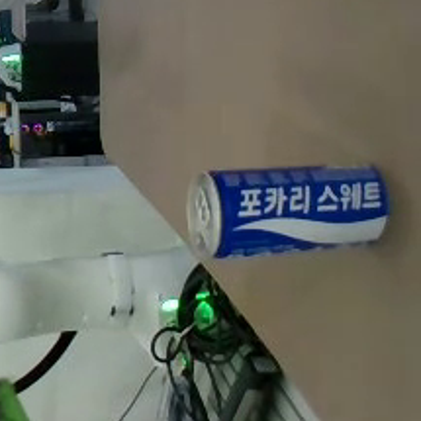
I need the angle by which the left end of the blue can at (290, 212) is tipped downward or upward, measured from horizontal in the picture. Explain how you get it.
Ends: left (189, 218); right (388, 205)
Result: Down by 4°.

